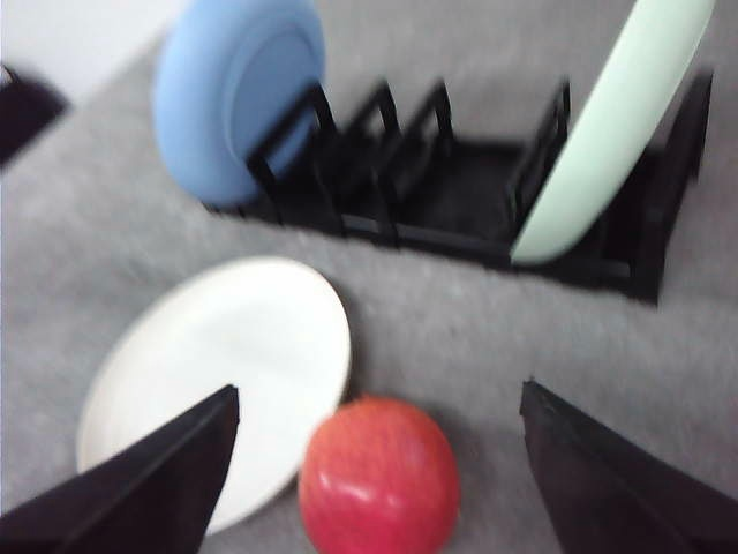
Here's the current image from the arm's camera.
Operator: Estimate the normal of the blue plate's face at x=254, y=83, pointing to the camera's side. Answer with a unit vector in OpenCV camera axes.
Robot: [0.86, 0.39, -0.33]
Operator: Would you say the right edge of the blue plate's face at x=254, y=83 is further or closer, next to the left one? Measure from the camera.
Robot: Further.
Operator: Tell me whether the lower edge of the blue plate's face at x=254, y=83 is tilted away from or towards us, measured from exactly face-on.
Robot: Away.
